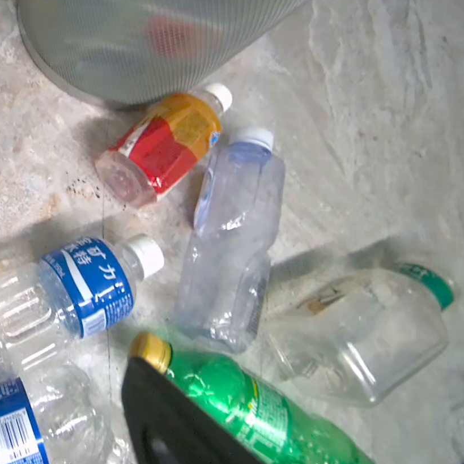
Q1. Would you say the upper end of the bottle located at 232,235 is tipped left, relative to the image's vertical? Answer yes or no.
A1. no

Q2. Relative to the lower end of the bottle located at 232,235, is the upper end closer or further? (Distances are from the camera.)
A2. further

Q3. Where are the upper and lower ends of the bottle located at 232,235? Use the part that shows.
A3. 249,126 and 214,348

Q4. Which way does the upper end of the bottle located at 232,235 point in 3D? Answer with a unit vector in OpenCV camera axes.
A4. (0.18, -0.93, 0.34)

